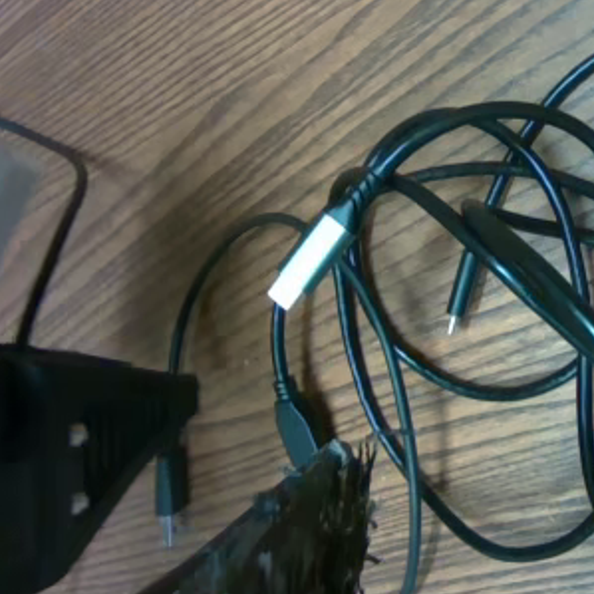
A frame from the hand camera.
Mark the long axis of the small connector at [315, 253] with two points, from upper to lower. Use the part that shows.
[354, 204] and [275, 303]

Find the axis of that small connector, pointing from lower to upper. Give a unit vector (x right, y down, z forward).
[0.55, -0.73, -0.41]

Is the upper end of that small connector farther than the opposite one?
no

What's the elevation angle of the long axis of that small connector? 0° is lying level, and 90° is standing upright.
6°

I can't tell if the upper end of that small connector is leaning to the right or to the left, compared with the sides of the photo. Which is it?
to the right

